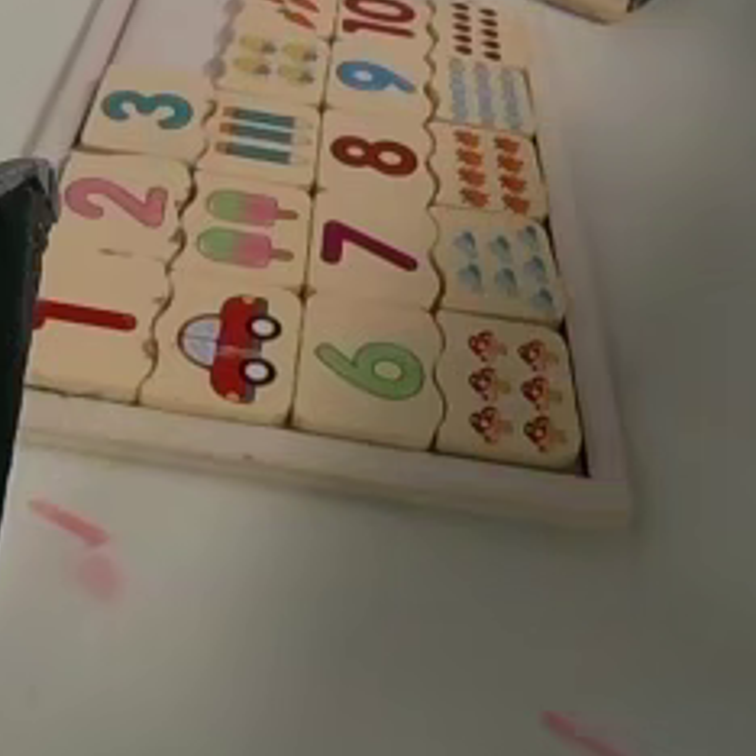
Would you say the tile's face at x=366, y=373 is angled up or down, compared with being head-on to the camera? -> Up.
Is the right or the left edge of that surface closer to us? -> Left.
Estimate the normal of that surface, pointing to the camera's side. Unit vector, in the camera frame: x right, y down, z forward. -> x=0.21, y=-0.70, z=-0.69
